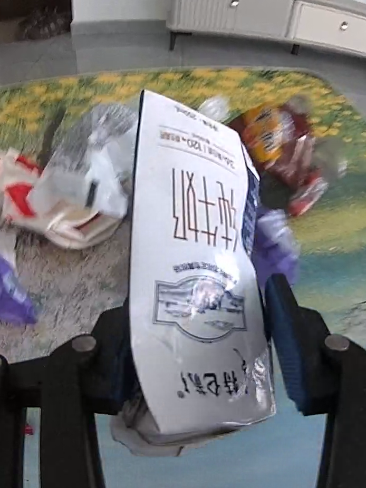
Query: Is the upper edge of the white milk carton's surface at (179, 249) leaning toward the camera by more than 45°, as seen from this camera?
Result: no
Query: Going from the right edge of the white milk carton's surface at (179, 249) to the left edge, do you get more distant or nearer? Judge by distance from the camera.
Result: nearer
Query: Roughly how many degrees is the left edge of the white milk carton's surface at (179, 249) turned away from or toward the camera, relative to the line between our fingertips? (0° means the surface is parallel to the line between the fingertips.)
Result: toward the camera by 18°
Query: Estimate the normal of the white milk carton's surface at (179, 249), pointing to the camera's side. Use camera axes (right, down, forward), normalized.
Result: (0.24, -0.43, -0.87)
